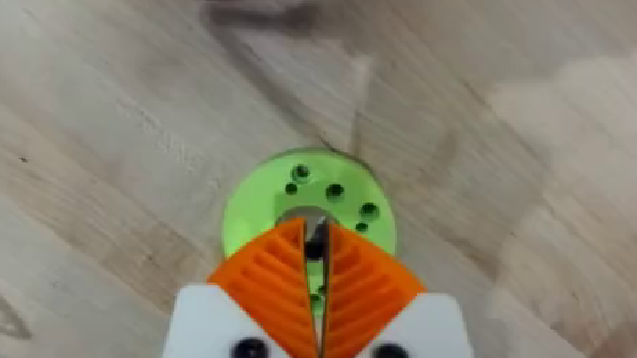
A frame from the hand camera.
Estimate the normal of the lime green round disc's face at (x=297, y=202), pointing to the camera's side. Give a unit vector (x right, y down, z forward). [-0.07, 0.17, -0.98]
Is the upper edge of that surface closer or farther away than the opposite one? closer
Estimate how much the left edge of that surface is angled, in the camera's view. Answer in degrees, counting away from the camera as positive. 6
